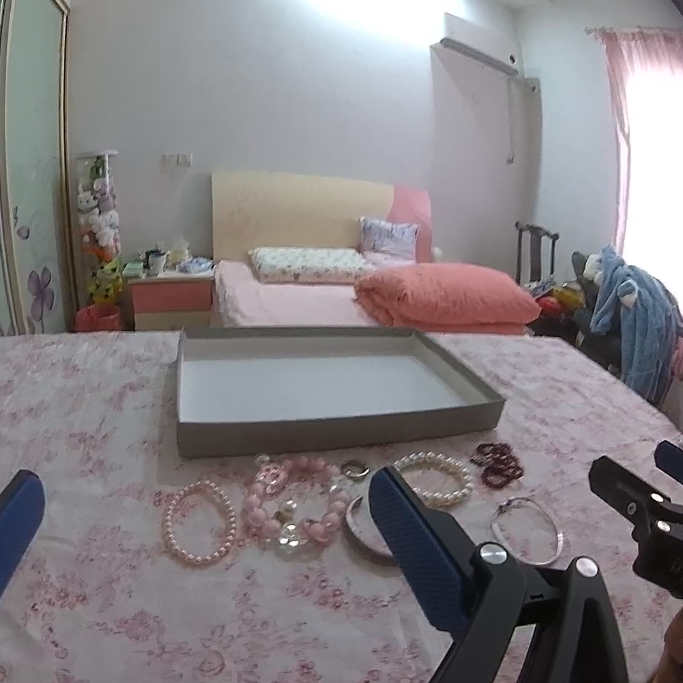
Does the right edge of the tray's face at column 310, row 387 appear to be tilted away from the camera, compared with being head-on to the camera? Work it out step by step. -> Normal (right, down, forward): (0.14, -0.92, -0.38)
Result: Yep
